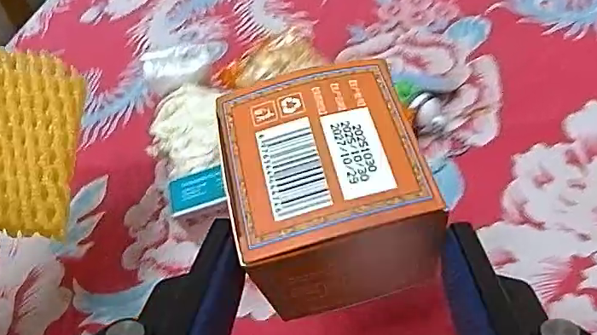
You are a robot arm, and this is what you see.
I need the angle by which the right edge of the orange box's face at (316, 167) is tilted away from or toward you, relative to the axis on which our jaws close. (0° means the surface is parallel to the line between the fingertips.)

6 degrees toward

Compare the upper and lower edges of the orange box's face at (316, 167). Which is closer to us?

lower

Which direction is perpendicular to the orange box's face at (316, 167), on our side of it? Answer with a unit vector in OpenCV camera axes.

(-0.18, -0.50, -0.85)

